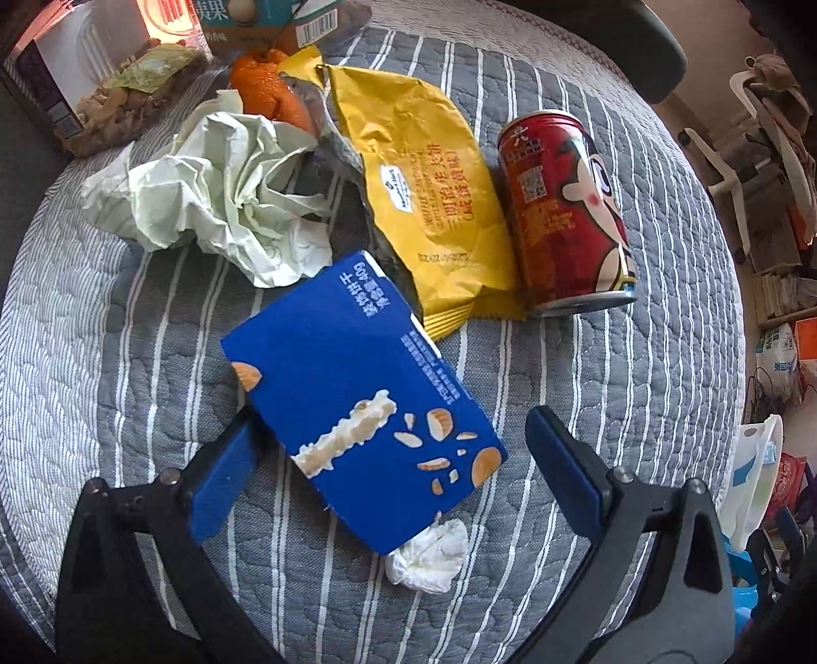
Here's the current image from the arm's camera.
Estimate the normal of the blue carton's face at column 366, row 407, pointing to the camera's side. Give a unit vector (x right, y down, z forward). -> x=0.22, y=-0.12, z=-0.97
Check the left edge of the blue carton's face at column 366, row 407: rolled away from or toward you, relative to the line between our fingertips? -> toward me
